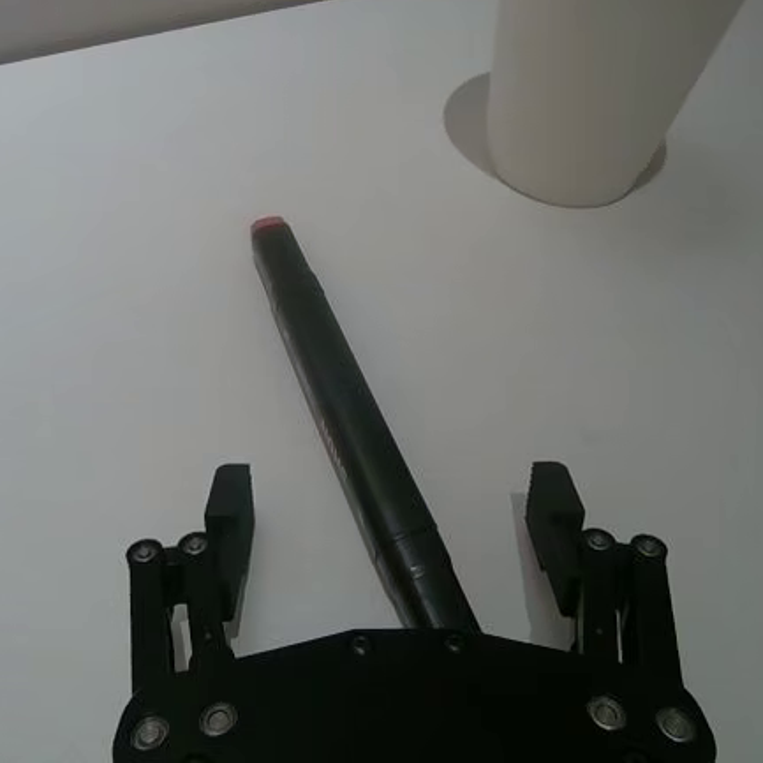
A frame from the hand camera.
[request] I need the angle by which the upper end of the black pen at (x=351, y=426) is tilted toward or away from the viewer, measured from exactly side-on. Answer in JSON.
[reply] {"direction": "away", "degrees": 31}
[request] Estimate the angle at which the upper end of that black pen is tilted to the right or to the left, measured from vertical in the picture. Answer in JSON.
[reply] {"direction": "left", "degrees": 24}
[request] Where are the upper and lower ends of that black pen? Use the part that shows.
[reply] (x=260, y=220) and (x=448, y=644)
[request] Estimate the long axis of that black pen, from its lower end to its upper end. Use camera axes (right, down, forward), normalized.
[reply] x=-0.38, y=-0.77, z=0.51
